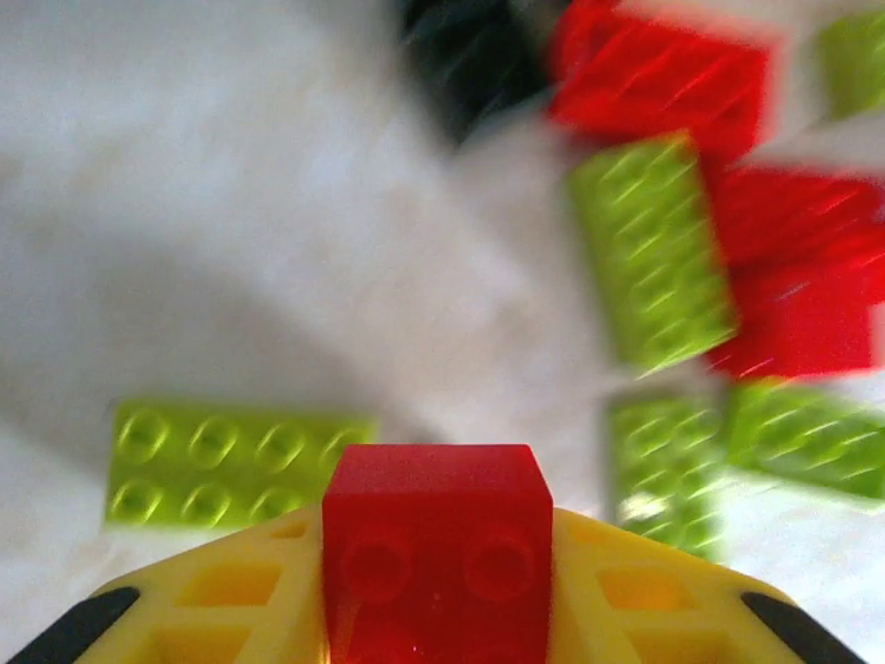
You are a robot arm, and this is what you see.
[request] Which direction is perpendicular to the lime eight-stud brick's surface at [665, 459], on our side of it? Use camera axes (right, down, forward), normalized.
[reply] [0.06, -0.01, -1.00]
